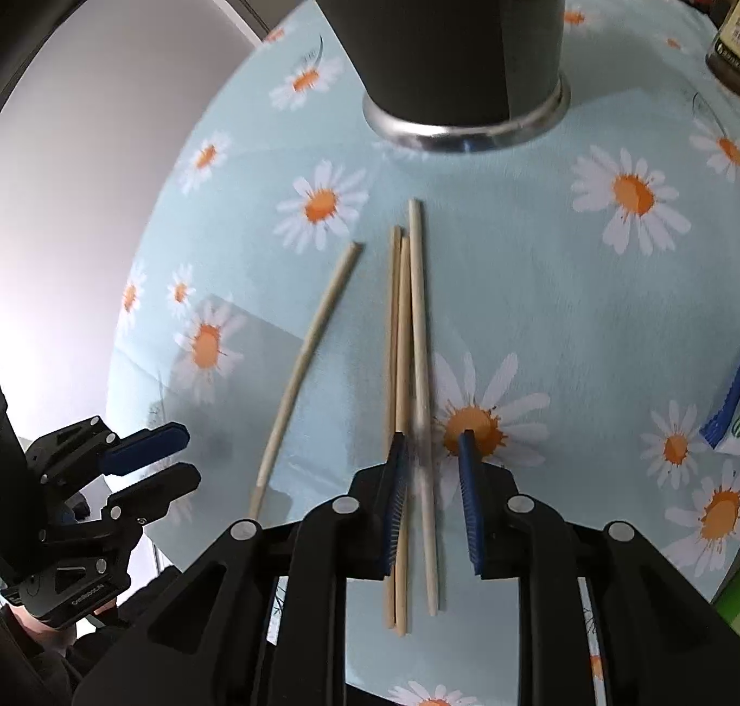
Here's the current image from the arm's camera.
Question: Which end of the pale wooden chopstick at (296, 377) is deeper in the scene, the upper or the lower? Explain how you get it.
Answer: Ends: upper (357, 242); lower (252, 518)
Axis, lower to upper (right, down, forward): x=0.40, y=-0.91, z=-0.09
Result: lower

